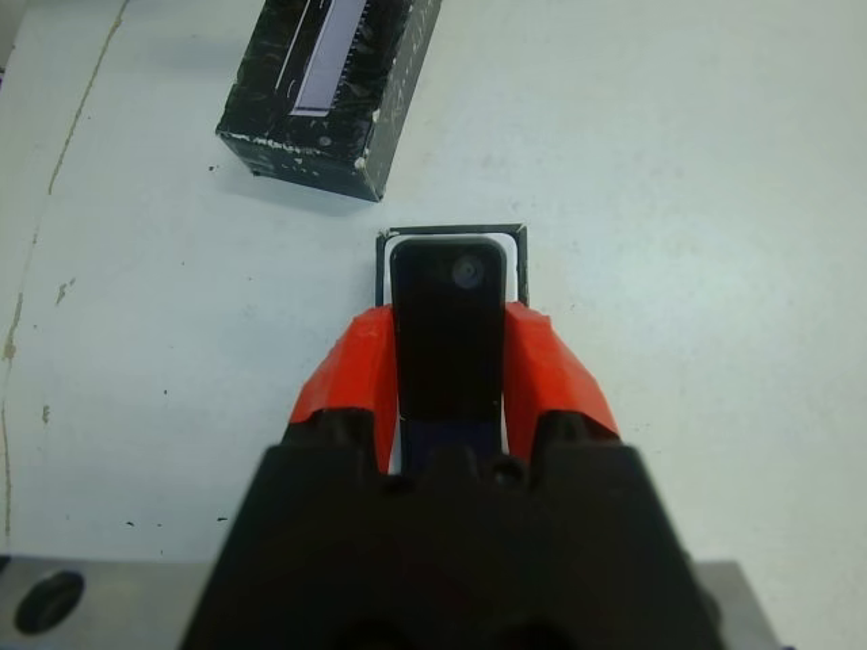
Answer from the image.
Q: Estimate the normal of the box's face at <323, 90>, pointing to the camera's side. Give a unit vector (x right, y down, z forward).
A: (-0.11, -0.15, -0.98)
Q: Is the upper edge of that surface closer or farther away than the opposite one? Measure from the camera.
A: Farther away.
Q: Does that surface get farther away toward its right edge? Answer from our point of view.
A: No.
